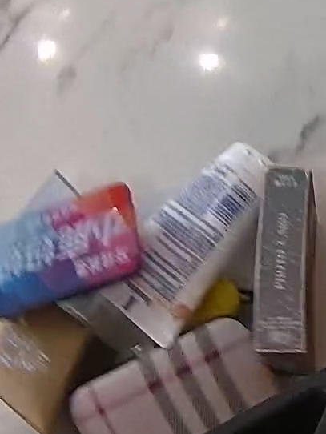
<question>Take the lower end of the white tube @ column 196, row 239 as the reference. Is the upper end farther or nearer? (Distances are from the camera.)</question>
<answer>Farther</answer>
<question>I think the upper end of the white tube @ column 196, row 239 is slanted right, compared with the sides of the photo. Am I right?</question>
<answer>Yes</answer>
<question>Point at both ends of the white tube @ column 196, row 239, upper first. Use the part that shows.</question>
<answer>column 260, row 152 and column 139, row 329</answer>
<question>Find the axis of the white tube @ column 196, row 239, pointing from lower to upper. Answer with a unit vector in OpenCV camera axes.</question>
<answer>x=0.62, y=-0.74, z=0.26</answer>
